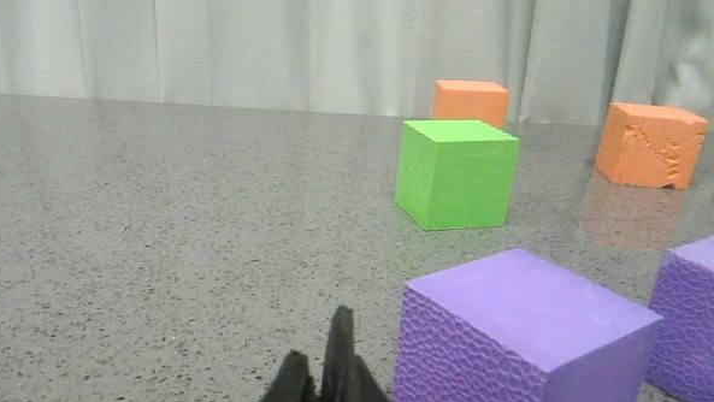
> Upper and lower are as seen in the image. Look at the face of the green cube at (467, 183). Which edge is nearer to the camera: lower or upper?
Upper.
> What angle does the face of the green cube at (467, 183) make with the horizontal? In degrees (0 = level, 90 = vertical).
89 degrees.
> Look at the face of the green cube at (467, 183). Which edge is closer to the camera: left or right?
Left.
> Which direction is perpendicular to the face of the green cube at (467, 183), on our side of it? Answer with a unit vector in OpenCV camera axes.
x=0.28, y=0.33, z=-0.90
